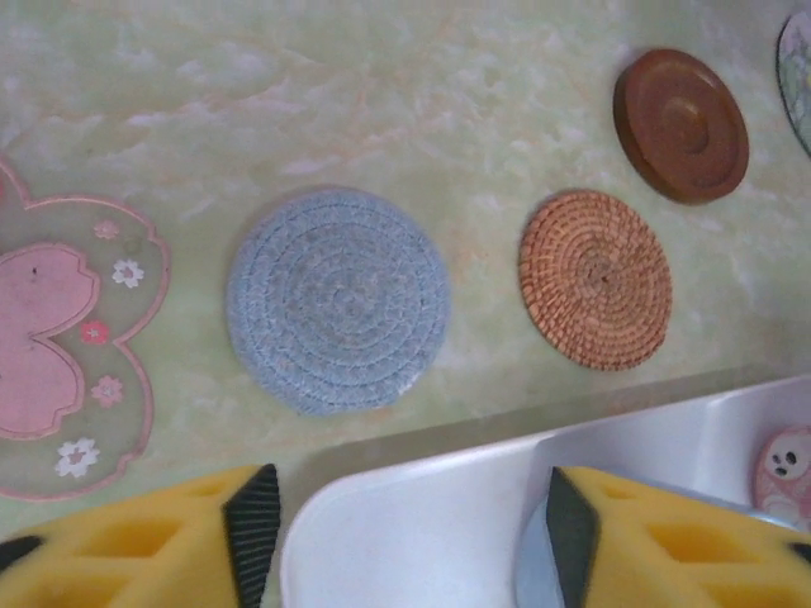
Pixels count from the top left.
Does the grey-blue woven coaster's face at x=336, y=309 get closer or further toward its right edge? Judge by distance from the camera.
Further
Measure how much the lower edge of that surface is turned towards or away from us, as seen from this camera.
Towards us by 10 deg
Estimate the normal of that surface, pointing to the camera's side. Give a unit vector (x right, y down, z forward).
x=0.33, y=-0.18, z=-0.93
